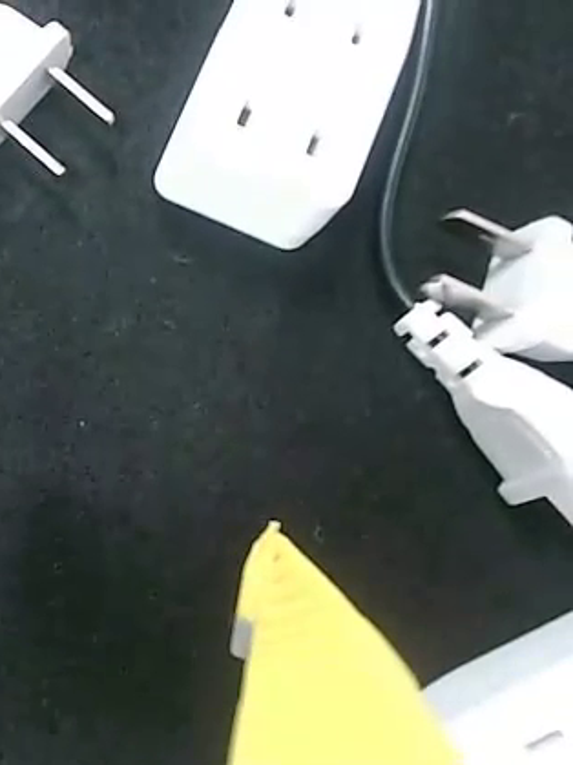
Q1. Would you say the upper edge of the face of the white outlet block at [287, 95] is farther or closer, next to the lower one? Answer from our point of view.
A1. farther

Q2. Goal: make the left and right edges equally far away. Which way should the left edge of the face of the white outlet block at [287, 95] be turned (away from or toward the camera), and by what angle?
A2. turn it 22 deg away from the camera

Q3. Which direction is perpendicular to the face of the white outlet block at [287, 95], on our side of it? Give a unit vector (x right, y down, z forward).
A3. x=0.37, y=-0.15, z=-0.92

